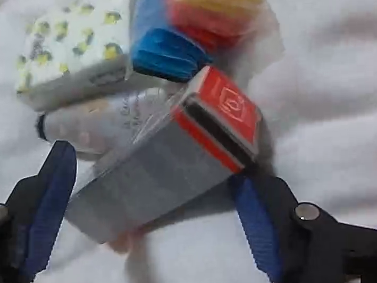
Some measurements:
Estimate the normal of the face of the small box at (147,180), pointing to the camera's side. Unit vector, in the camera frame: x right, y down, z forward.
(-0.22, 0.57, -0.79)
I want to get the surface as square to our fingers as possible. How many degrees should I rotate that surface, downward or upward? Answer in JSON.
{"turn": "up", "degrees": 8}
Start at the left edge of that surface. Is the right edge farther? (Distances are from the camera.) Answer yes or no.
No
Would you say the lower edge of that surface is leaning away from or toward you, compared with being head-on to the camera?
Away
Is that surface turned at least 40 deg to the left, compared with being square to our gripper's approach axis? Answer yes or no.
No
